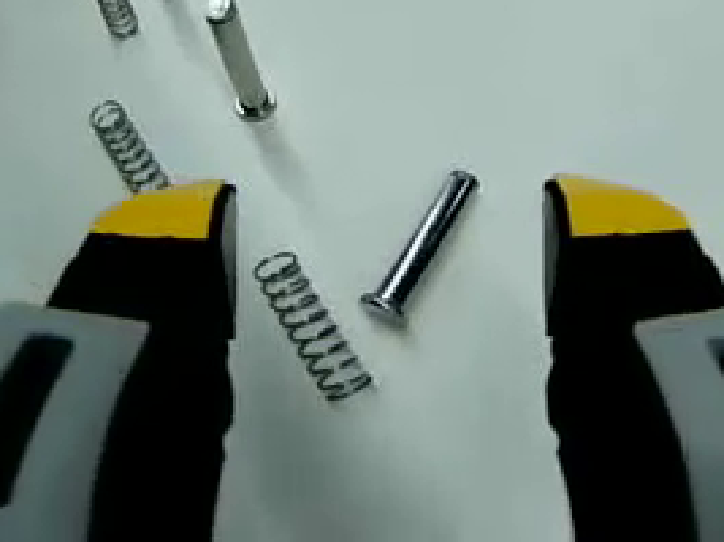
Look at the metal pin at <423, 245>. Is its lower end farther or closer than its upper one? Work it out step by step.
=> Ends: lower <379, 316>; upper <466, 172>
Axis, upper to lower (right, down, forward): [-0.52, 0.82, -0.25]
Result: Closer
